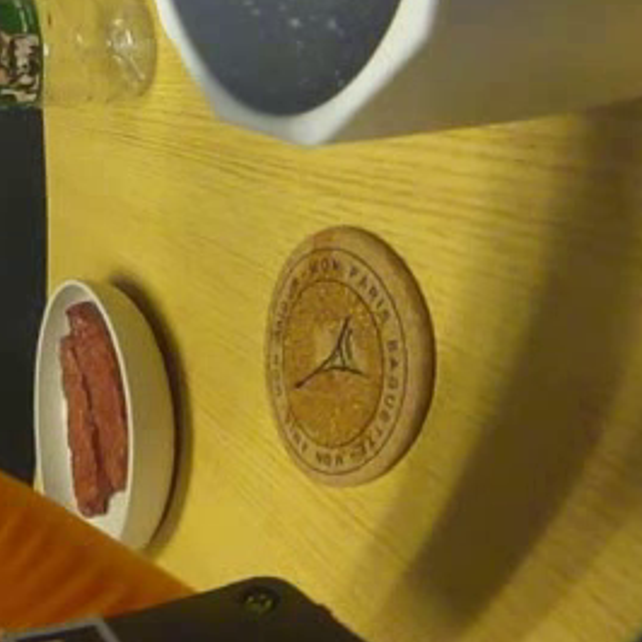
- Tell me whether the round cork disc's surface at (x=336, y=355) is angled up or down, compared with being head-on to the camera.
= Down
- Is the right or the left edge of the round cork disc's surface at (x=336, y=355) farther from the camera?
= Left
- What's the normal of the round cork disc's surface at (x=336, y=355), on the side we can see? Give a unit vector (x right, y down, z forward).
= [-0.85, 0.13, -0.51]
